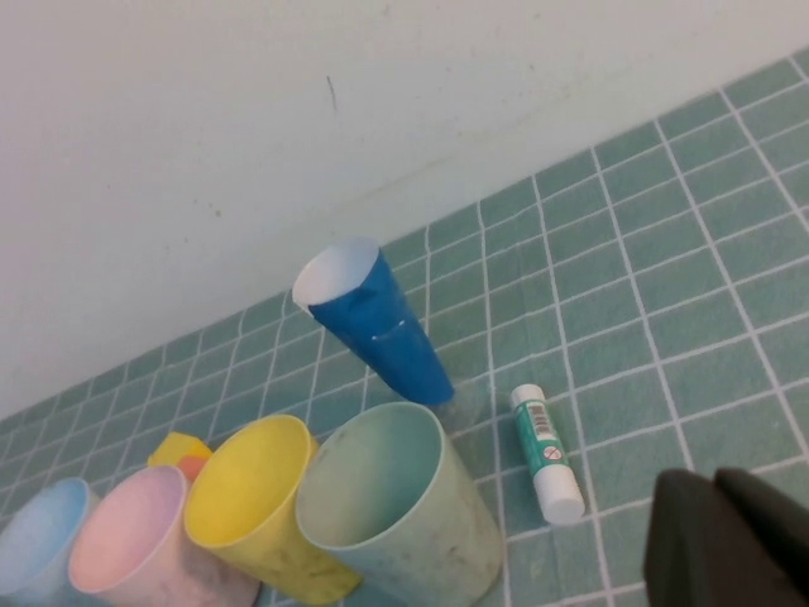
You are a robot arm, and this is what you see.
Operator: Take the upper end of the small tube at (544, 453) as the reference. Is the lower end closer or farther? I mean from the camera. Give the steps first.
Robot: Ends: lower (568, 524); upper (521, 385)
Axis, upper to lower (right, down, forward): [0.10, 0.59, -0.80]
Result: Closer.
